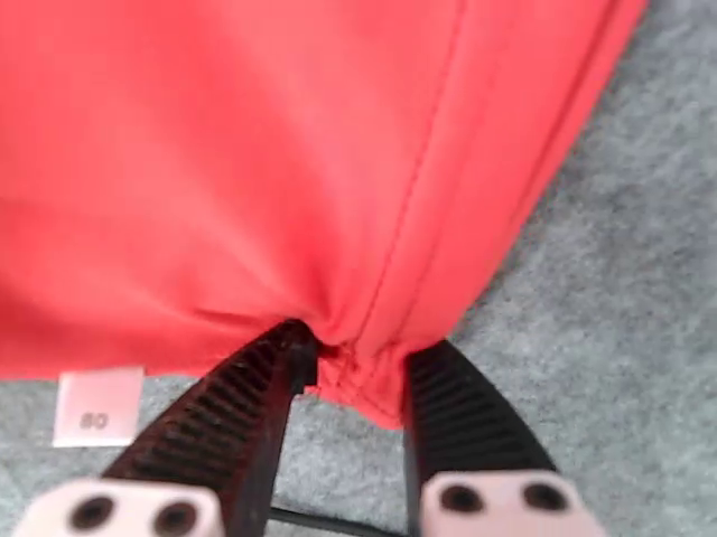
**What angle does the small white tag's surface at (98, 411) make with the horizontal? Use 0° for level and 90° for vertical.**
36°

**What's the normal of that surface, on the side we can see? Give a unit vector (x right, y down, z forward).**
[0.15, -0.08, -0.98]

